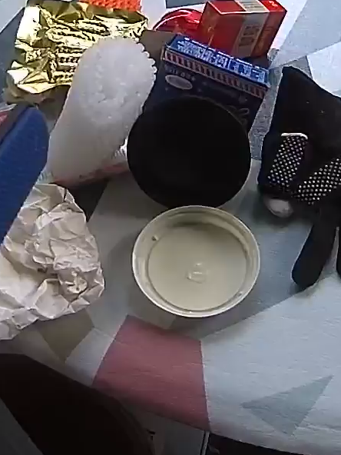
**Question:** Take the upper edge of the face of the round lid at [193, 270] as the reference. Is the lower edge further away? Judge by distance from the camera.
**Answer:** No.

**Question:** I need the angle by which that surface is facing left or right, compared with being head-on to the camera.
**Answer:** 3° left.

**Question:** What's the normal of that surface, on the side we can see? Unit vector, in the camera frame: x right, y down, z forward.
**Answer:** [-0.09, -0.39, -0.92]

